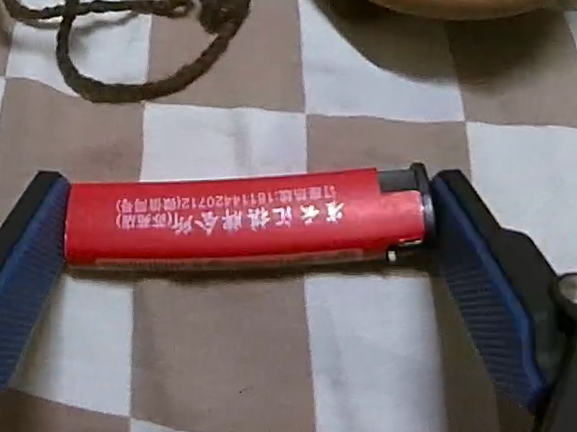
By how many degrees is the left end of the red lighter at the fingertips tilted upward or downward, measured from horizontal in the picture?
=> 1° downward
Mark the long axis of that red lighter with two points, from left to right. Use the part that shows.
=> (64,219) and (431,214)
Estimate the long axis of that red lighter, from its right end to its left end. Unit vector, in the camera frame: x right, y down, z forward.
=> x=-1.00, y=0.02, z=-0.01
